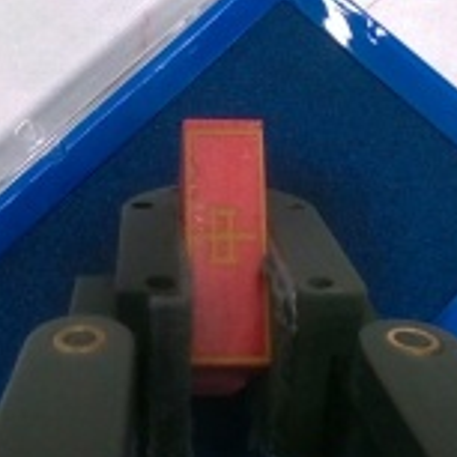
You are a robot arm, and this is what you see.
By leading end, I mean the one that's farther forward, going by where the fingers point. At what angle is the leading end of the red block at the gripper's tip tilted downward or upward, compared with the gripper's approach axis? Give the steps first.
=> Ends: upper (218, 118); lower (233, 369)
Axis, lower to upper (right, down, forward): [-0.06, -0.94, 0.34]
Fingers: [-0.09, -0.18, 0.98]
Result: Upward by 59 deg
